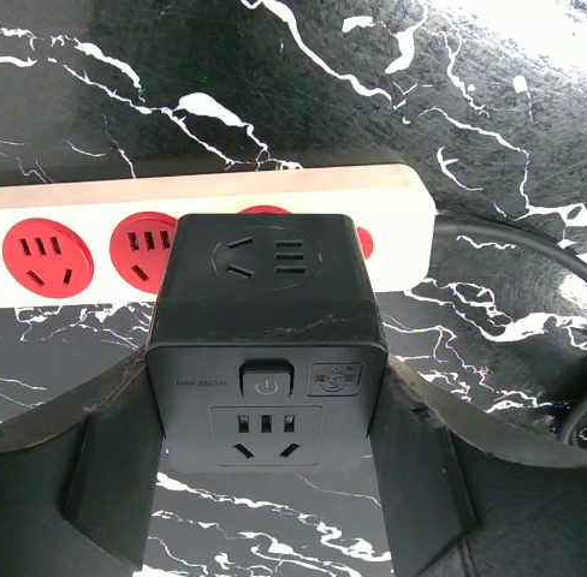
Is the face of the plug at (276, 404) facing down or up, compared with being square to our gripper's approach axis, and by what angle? up by 15°
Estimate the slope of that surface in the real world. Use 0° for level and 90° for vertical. 3°
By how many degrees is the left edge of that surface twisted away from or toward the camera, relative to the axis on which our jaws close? 0°
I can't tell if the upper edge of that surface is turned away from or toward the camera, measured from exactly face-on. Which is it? toward
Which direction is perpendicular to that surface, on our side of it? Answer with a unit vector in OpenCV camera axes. x=0.03, y=0.57, z=-0.82
